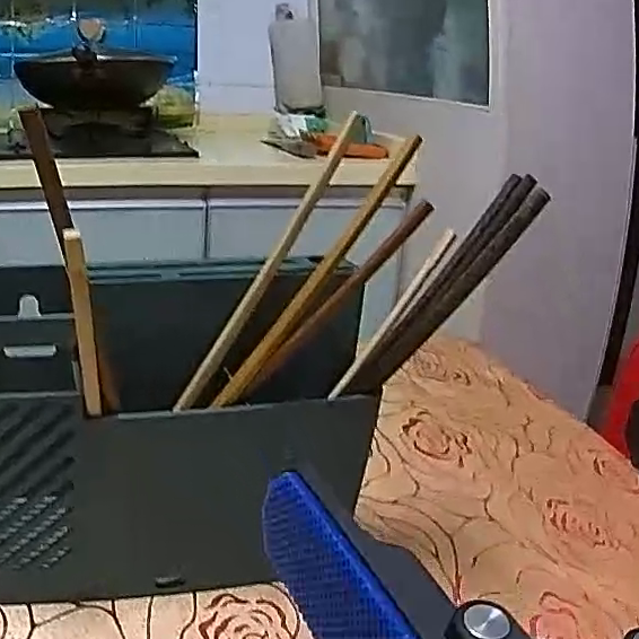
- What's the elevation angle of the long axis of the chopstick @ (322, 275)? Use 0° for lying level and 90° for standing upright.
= 56°.
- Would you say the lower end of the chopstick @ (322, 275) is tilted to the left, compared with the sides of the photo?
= Yep.
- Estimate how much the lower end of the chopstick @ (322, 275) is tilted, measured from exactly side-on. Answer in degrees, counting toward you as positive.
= -3
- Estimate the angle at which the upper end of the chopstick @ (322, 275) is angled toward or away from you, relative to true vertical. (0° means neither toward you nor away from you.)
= Away by 13°.
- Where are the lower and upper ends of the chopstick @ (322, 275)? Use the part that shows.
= (217, 409) and (417, 134)
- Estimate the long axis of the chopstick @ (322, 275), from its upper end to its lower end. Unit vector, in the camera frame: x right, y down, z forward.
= (-0.62, 0.78, 0.10)
